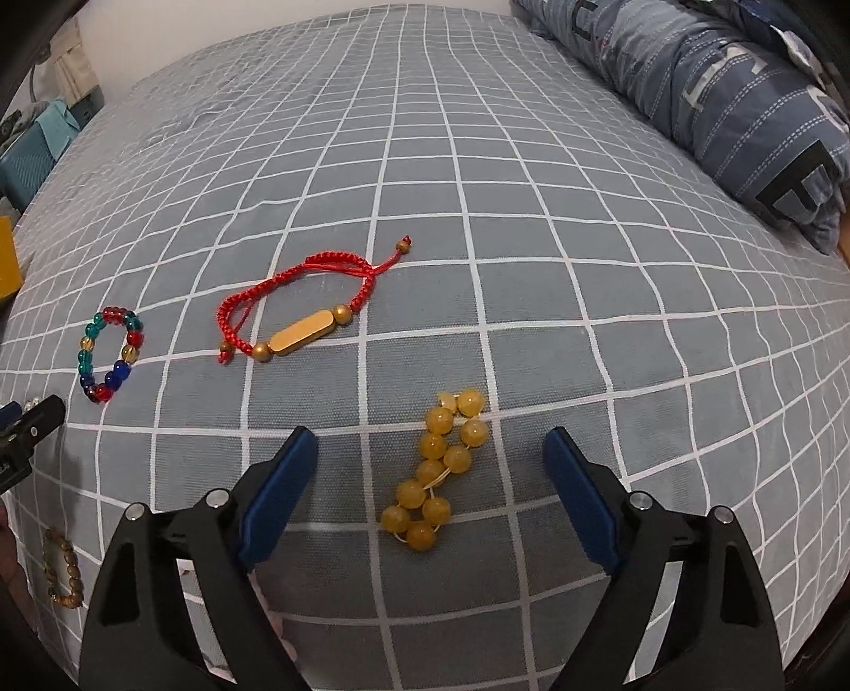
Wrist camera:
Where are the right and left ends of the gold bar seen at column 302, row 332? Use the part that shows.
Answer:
column 334, row 316 and column 270, row 349
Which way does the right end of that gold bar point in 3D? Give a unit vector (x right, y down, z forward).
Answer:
(0.86, -0.45, 0.24)
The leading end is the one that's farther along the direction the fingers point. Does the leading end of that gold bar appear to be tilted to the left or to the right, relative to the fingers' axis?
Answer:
right
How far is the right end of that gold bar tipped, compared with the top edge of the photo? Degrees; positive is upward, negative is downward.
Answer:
27
